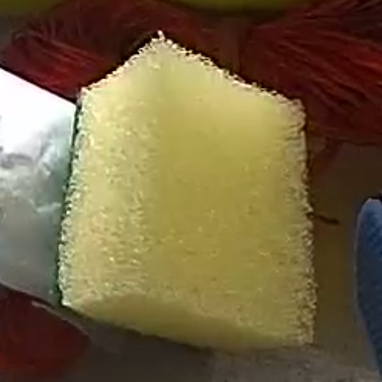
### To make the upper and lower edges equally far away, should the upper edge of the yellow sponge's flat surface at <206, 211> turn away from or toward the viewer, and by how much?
turn it toward the viewer by 7 degrees

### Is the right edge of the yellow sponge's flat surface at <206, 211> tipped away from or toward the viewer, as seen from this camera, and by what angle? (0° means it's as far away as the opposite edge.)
away from the viewer by 26 degrees

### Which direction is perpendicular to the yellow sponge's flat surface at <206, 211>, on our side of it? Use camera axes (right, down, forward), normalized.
x=0.42, y=-0.13, z=-0.90

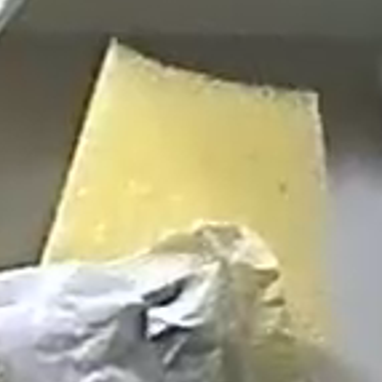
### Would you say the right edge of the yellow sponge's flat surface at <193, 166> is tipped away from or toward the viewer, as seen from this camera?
away from the viewer

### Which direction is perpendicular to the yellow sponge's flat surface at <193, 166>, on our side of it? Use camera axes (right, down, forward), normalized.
x=0.31, y=-0.70, z=-0.65

